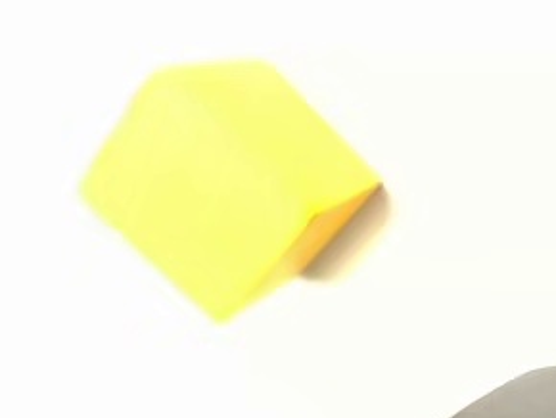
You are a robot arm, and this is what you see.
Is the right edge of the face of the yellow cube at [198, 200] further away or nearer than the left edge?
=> Nearer.
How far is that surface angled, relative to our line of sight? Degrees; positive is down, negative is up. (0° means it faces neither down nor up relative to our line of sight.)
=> 18
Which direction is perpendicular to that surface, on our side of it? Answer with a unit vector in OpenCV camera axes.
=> [-0.47, 0.25, -0.85]
